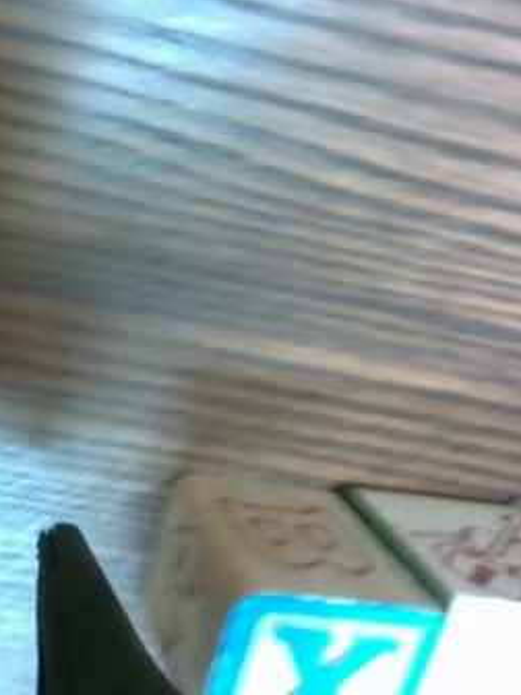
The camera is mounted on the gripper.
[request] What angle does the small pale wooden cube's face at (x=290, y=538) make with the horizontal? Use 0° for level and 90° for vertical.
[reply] 90°
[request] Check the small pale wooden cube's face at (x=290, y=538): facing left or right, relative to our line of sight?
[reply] right
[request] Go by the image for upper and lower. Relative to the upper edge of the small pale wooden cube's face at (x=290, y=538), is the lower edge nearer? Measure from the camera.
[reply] yes
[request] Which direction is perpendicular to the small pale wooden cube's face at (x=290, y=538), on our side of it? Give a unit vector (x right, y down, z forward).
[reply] (0.23, -0.94, -0.26)
